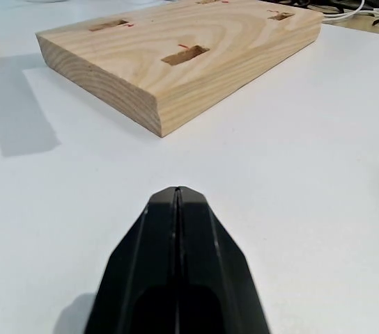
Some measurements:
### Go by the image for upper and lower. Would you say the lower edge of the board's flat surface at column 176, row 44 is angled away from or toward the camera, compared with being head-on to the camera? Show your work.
Normal (right, down, forward): (0.04, -0.68, -0.73)
Result: Toward.

